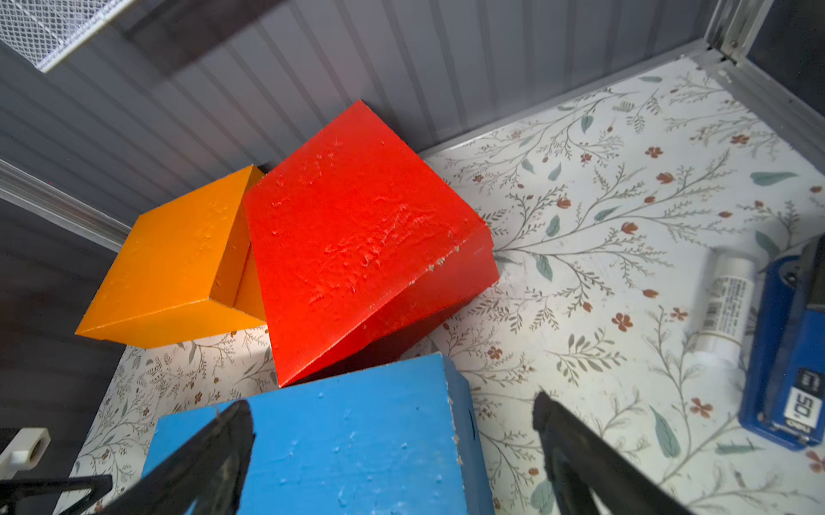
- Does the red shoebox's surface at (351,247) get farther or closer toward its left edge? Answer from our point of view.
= Farther.
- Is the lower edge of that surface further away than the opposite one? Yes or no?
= No.
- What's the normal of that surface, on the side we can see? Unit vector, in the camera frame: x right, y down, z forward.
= [-0.37, -0.47, -0.80]
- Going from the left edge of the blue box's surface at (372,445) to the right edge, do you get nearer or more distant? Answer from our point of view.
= Nearer.
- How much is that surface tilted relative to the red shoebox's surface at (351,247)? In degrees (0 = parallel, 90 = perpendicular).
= 0°.
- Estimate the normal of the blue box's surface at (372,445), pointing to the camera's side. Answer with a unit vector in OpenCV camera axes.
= [-0.36, -0.47, -0.80]
